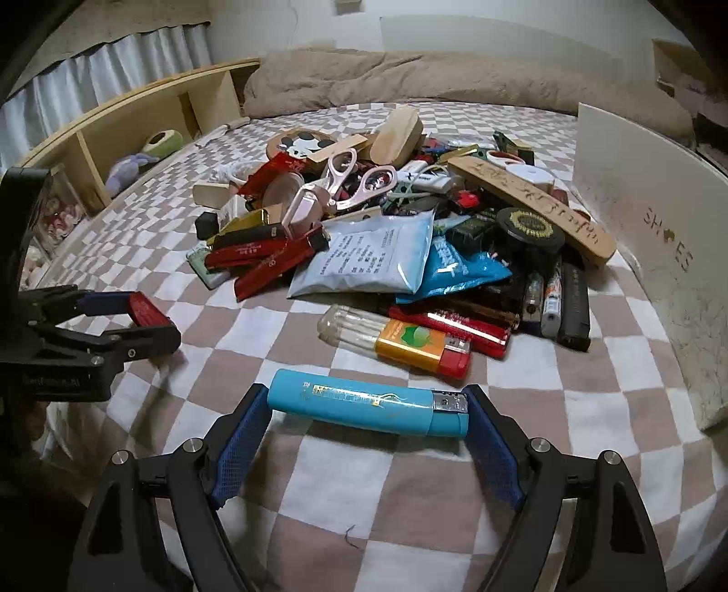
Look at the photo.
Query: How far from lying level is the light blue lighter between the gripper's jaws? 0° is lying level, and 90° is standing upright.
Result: 5 deg.
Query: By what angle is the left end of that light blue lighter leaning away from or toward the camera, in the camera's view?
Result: Away by 8 deg.
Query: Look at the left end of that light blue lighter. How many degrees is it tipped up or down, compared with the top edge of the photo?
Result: Up by 9 deg.
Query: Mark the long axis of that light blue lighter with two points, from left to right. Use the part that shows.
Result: (x=269, y=386) and (x=469, y=419)
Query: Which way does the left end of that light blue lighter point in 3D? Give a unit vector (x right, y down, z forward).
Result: x=-0.98, y=-0.10, z=0.19
